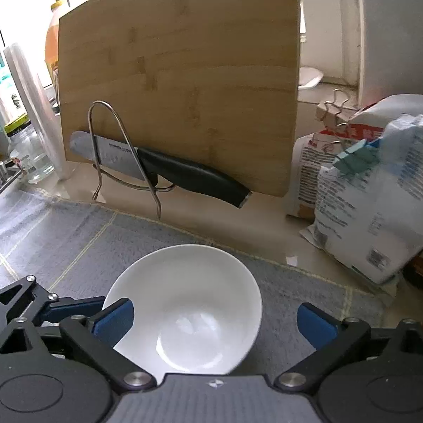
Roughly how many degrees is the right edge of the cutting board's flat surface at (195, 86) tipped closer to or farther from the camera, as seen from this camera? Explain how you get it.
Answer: Normal (right, down, forward): (-0.49, 0.36, -0.79)
Result: closer to the camera by 33°
